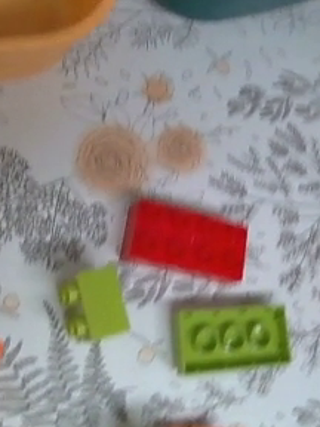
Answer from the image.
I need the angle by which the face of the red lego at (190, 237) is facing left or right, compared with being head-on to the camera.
22 degrees right

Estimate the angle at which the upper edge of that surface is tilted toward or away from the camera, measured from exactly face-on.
7 degrees away

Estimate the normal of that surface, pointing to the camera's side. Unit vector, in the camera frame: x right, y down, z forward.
x=0.33, y=-0.15, z=-0.93

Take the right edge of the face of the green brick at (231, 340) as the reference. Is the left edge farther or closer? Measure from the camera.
closer

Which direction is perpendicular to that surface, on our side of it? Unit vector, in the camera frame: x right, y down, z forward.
x=0.35, y=-0.23, z=-0.91

